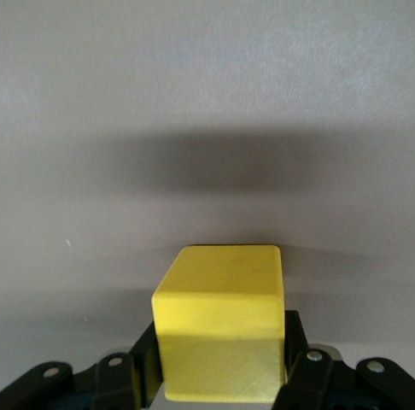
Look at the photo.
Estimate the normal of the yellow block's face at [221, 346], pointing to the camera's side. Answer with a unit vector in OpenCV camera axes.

(-0.20, 0.22, -0.95)

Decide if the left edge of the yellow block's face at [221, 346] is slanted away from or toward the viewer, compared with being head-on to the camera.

away

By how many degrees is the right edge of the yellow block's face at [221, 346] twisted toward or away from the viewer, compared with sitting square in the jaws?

toward by 5 degrees

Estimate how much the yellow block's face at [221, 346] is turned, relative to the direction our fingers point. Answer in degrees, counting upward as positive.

-6

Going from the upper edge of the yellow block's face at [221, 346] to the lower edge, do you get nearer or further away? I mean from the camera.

further away

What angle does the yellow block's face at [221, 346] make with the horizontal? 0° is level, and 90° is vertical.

3 degrees

